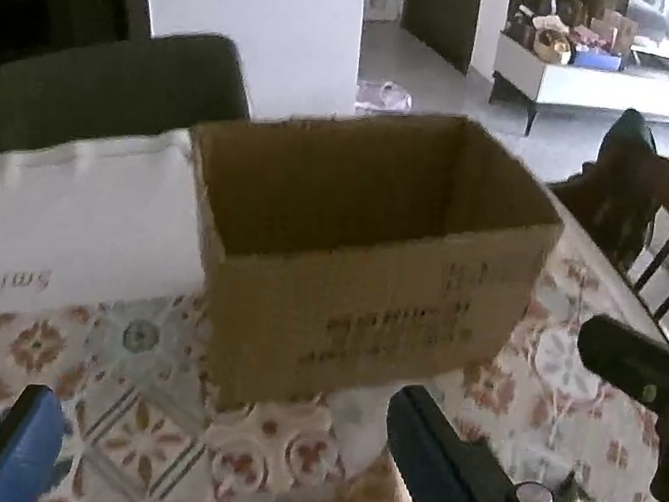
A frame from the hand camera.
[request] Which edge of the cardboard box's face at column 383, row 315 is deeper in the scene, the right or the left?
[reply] right
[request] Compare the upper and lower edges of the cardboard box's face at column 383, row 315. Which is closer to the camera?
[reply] upper
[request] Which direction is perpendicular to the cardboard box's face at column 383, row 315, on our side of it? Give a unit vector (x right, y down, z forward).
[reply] [0.26, 0.68, -0.68]
